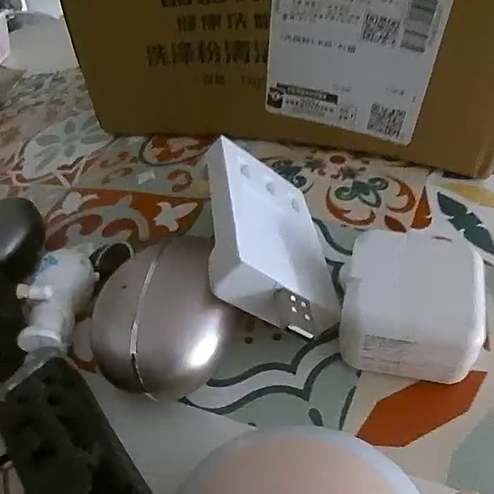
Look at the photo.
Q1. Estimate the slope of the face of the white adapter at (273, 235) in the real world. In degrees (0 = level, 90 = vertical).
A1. 49 degrees

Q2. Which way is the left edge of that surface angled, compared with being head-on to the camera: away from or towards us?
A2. towards

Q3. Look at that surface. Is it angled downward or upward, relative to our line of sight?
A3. up

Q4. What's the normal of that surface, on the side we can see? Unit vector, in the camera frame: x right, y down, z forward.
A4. x=0.66, y=-0.61, z=-0.44

